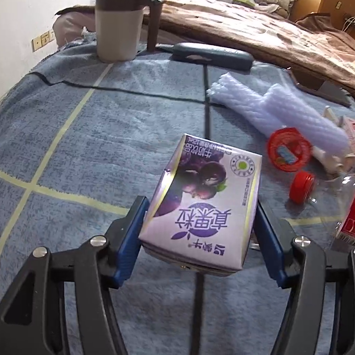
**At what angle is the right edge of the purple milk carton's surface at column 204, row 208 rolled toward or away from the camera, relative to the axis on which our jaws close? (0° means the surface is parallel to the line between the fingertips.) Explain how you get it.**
Normal (right, down, forward): x=0.00, y=-0.53, z=-0.85
Line between the fingertips: x=1.00, y=0.01, z=-0.09
Result: 4 deg away

